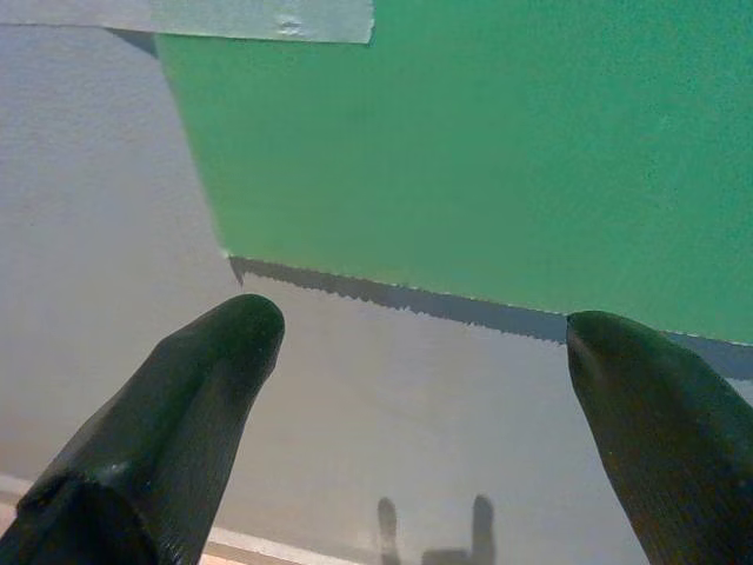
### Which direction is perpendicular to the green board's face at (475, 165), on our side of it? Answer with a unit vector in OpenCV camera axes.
x=-0.21, y=0.73, z=-0.65

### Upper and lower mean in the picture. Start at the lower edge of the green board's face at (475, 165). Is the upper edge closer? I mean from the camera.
yep

